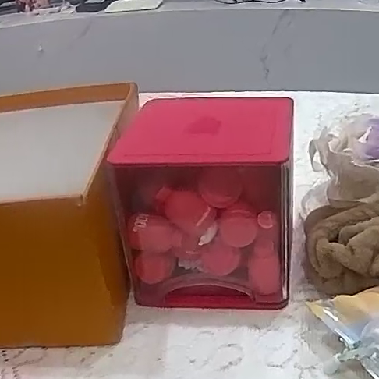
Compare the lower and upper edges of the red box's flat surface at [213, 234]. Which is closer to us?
Upper.

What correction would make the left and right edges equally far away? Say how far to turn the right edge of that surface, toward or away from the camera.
Turn it 9 degrees away from the camera.

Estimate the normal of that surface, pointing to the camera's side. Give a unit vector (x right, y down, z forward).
(-0.18, 0.44, -0.88)

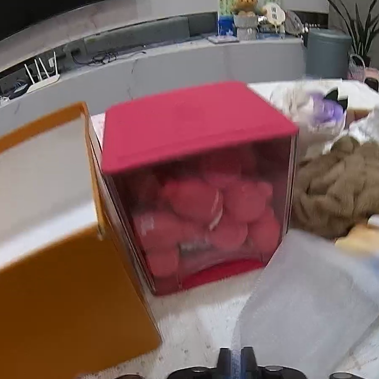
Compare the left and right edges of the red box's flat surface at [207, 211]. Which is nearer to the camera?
Left.

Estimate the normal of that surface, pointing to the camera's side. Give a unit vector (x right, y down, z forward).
(0.23, 0.52, -0.82)

